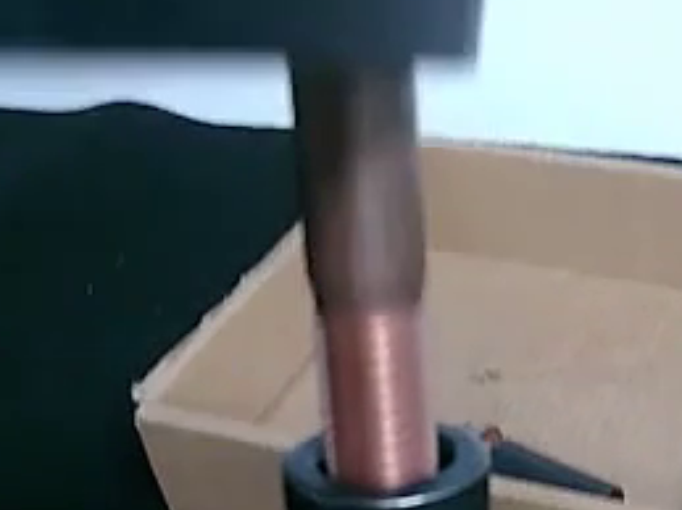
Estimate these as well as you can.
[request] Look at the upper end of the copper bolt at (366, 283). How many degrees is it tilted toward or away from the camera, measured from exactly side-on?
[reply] Toward the camera by 18 deg.
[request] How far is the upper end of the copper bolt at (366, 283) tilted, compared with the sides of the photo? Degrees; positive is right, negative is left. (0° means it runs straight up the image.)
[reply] -5
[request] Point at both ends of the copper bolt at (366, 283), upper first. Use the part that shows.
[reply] (347, 66) and (383, 489)
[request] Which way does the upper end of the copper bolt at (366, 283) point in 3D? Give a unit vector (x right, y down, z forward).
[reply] [-0.08, -0.96, -0.28]
